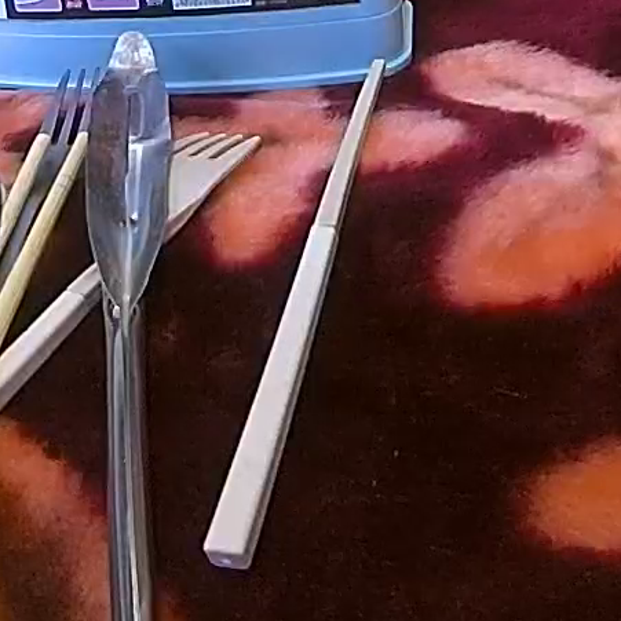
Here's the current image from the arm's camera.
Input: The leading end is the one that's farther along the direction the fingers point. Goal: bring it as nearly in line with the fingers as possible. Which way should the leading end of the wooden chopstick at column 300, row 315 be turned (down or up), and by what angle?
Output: turn it down by 2 deg
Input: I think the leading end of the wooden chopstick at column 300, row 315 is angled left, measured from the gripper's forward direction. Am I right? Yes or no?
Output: no
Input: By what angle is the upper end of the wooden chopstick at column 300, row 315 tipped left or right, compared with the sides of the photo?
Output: right by 17 deg
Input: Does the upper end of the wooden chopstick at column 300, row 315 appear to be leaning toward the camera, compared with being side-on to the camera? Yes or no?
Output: no
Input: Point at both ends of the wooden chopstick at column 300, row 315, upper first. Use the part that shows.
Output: column 374, row 59 and column 223, row 566
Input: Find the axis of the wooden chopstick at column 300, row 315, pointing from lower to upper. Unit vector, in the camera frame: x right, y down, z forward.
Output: (0.19, -0.69, 0.70)
